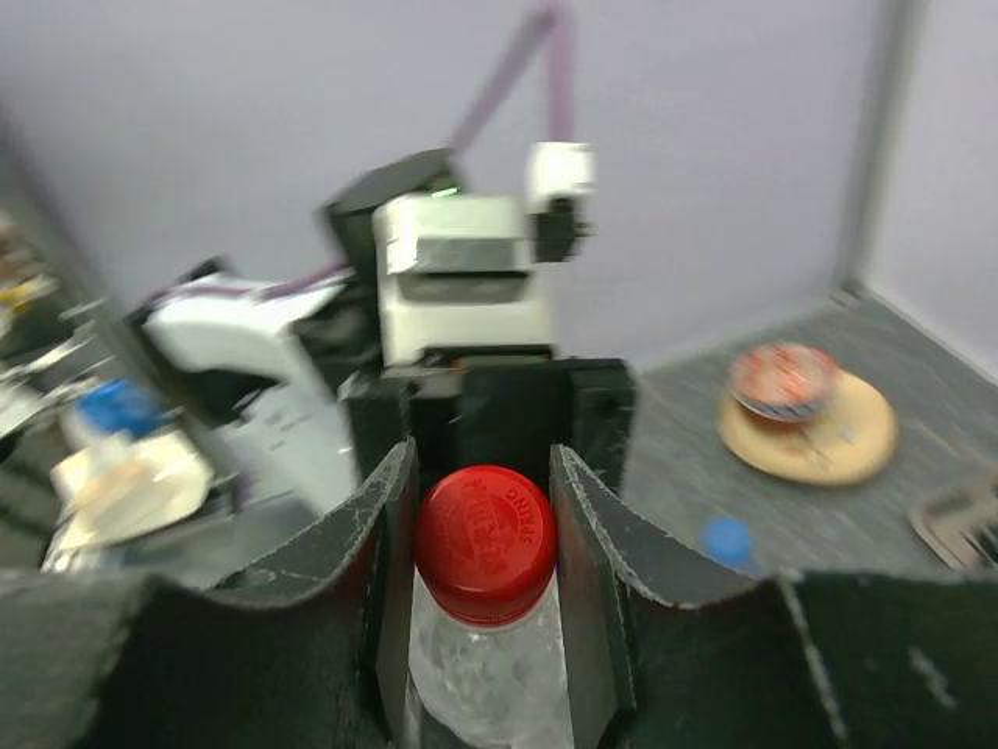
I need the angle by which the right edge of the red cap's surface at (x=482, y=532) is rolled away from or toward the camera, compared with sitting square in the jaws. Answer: Toward by 4°
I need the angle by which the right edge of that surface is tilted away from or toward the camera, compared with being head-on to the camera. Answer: Toward by 5°
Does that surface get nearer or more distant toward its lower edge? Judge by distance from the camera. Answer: Nearer
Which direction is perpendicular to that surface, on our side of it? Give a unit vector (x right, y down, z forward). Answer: [-0.06, -0.46, -0.88]
